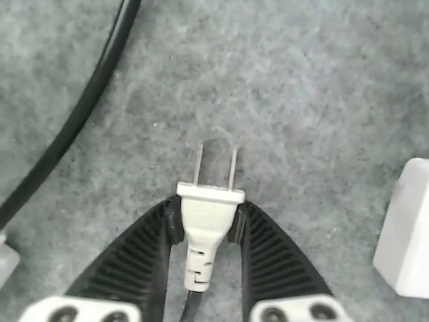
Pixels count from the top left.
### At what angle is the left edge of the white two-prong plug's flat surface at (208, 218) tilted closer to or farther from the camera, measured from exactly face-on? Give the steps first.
Normal (right, down, forward): [0.04, 0.12, -0.99]
Result: 1° closer to the camera

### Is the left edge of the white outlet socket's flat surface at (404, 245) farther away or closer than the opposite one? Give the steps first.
Normal (right, down, forward): [-0.98, -0.04, -0.20]
Result: farther away

